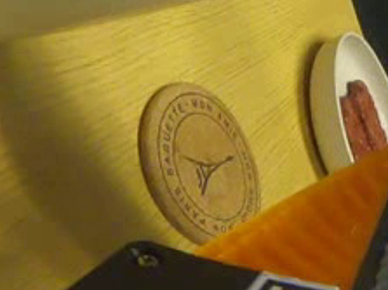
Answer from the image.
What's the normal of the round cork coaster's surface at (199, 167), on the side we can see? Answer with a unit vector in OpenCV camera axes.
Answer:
x=0.79, y=-0.19, z=-0.59
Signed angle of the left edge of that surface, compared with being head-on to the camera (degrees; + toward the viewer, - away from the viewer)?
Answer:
53
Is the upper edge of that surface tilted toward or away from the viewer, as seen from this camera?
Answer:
away
